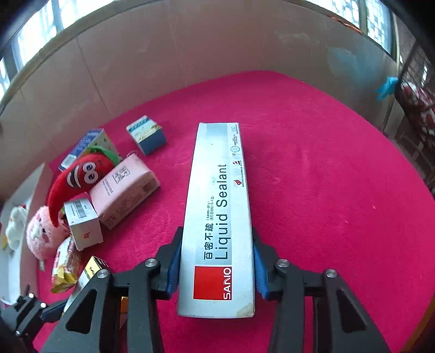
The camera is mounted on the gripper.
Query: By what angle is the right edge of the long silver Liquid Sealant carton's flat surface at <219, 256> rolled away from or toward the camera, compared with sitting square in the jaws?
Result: toward the camera by 4°
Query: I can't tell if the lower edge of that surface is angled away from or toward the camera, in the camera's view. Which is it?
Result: toward the camera
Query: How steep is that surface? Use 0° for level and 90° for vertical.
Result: 6°
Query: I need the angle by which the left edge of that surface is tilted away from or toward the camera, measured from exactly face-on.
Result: away from the camera by 2°
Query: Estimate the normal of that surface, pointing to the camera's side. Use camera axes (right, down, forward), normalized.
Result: [-0.05, -0.66, -0.75]
